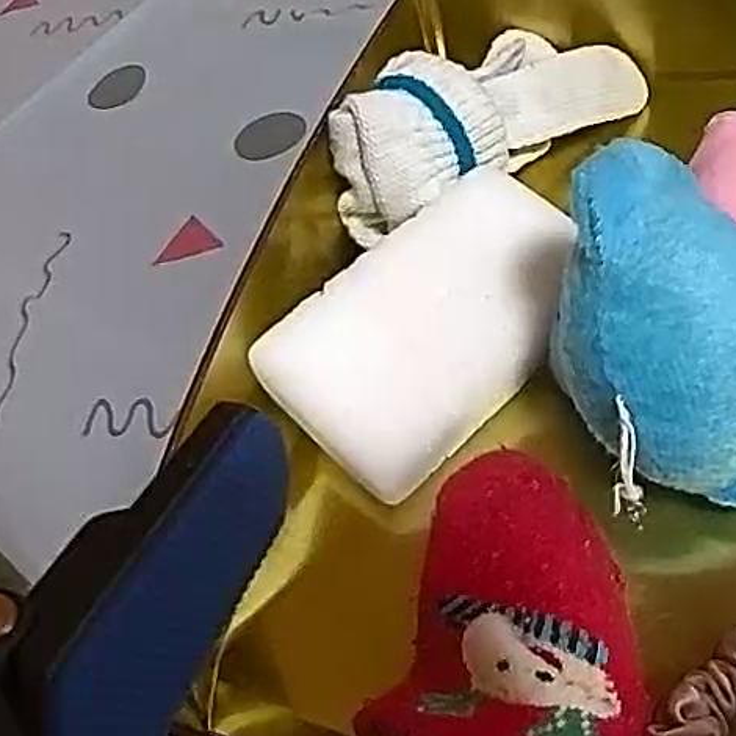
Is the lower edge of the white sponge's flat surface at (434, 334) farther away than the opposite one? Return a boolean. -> false
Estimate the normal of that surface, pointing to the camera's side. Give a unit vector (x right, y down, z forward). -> x=-0.08, y=-0.43, z=-0.90
